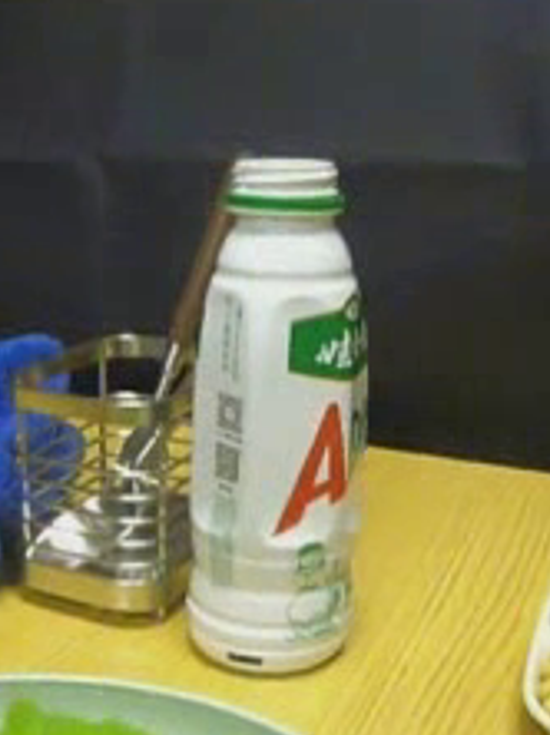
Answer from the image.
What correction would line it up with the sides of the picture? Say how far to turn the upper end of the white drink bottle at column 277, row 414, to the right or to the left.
Turn it to the left by 3°.

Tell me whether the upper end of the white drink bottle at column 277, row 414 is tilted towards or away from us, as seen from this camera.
Towards us.

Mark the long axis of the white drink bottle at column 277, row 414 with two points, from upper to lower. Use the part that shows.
column 286, row 158 and column 258, row 671

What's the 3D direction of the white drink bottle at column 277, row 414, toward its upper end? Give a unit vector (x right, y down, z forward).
x=0.04, y=-0.98, z=-0.19

